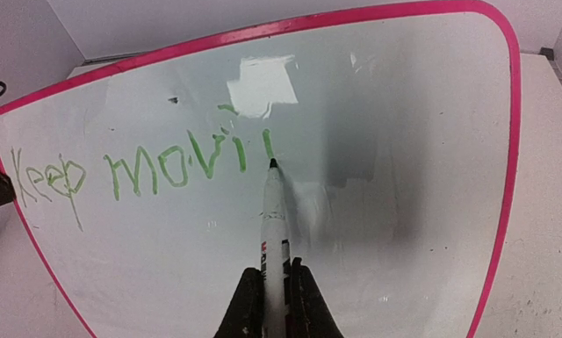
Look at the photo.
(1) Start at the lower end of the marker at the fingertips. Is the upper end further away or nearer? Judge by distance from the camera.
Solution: further away
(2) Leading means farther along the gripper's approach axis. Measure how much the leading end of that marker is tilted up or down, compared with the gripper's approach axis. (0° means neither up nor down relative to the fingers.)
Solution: 4 deg down
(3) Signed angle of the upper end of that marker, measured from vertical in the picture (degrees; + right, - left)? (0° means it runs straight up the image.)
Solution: -1
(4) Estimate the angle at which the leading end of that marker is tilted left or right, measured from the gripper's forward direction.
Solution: 1 deg left
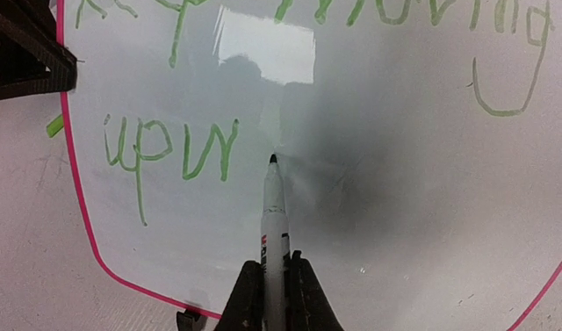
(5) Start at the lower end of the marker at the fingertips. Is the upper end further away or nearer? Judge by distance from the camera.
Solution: further away
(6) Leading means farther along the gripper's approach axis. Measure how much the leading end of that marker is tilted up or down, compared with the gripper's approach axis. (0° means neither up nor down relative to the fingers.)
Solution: 3 deg up
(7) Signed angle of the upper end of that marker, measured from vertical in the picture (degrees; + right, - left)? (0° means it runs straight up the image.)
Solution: -2
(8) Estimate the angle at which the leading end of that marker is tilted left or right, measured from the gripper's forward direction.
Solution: 1 deg left
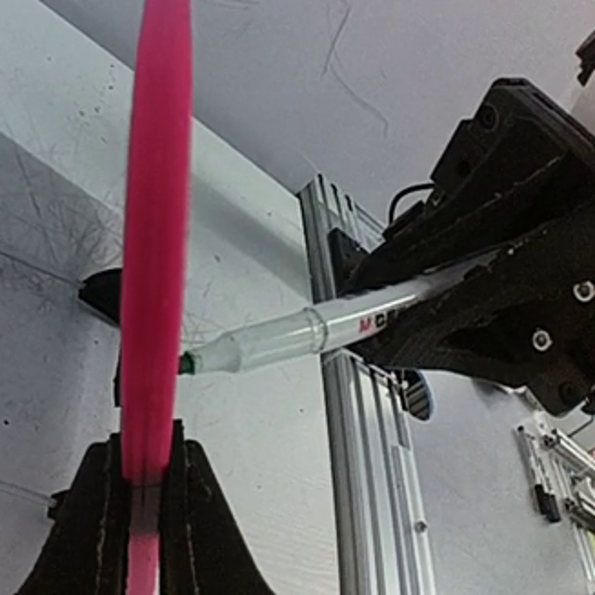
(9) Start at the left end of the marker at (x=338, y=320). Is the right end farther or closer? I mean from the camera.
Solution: farther
